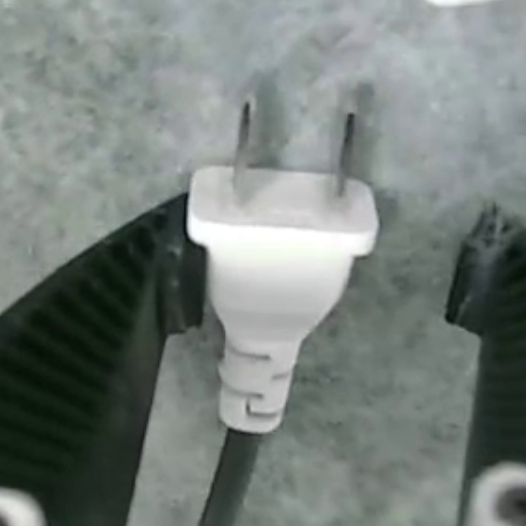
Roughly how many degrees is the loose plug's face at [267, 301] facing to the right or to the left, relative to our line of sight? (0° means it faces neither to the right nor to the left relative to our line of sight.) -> Left by 7°.
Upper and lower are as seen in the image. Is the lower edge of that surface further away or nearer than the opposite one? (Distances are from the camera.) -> Further away.
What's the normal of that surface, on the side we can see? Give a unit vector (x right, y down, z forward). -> (-0.09, 0.67, -0.74)
